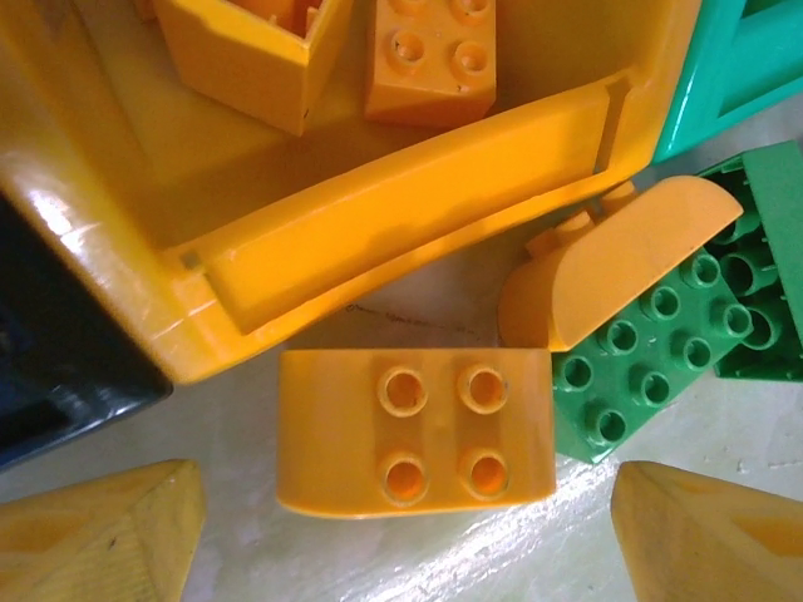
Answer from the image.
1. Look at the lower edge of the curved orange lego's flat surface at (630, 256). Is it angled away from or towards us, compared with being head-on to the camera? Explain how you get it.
Normal (right, down, forward): (0.19, -0.13, -0.97)
Result: towards
